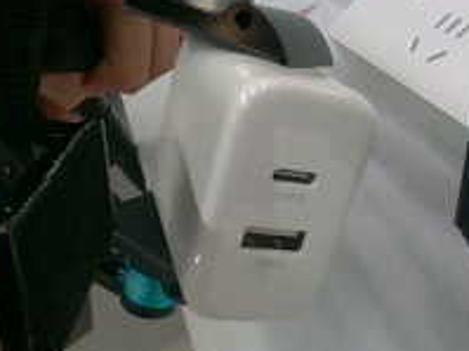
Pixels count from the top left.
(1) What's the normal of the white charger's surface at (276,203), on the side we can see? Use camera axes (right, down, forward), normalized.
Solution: x=0.17, y=0.39, z=-0.90
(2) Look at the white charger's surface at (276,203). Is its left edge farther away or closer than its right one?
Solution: closer
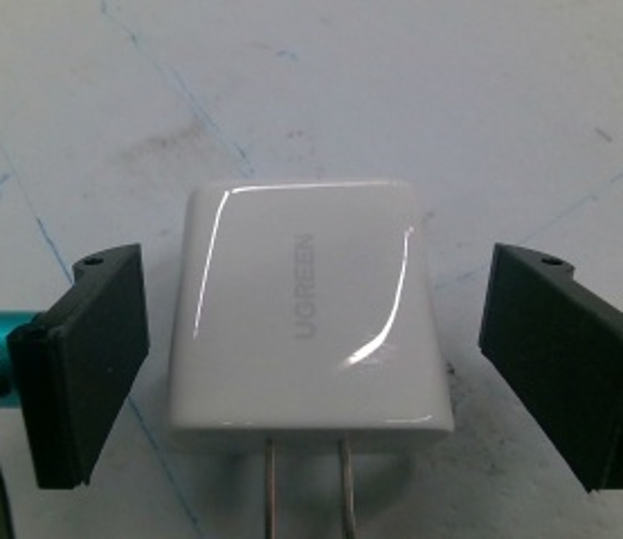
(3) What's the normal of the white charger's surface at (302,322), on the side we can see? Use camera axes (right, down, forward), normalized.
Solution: x=0.05, y=-0.46, z=-0.89
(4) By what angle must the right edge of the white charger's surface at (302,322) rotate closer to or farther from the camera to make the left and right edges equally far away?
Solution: turn it 2 degrees closer to the camera
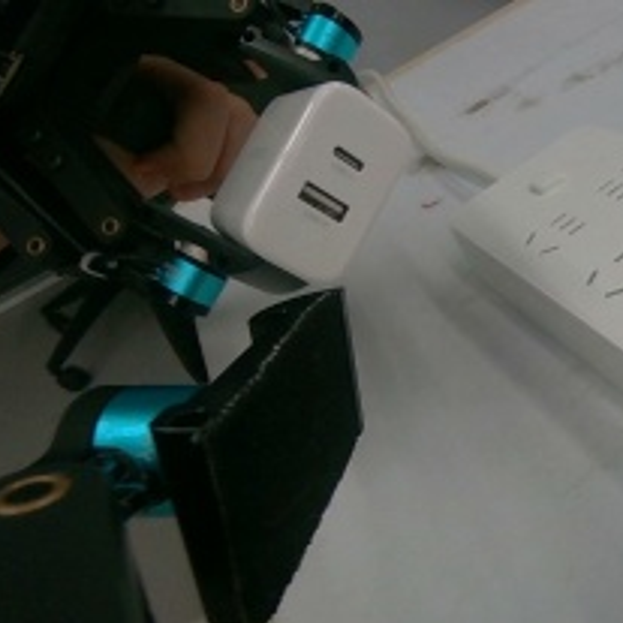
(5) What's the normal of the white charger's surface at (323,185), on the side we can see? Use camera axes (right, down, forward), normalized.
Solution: x=0.19, y=0.12, z=-0.97
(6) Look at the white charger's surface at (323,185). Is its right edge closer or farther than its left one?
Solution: farther
